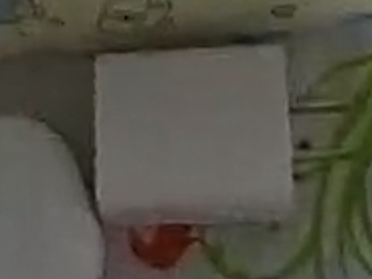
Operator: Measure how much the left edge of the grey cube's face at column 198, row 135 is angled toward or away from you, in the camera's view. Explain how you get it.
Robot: Normal (right, down, forward): [-0.09, -0.26, -0.96]
Result: Away by 5 deg.
